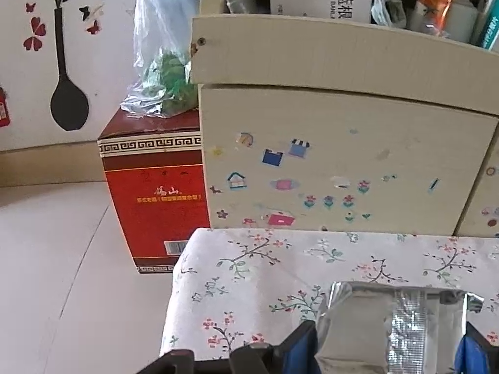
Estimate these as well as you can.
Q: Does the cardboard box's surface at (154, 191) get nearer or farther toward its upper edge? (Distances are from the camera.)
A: nearer
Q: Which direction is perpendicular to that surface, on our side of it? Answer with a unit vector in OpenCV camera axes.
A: [-0.05, 0.57, -0.82]
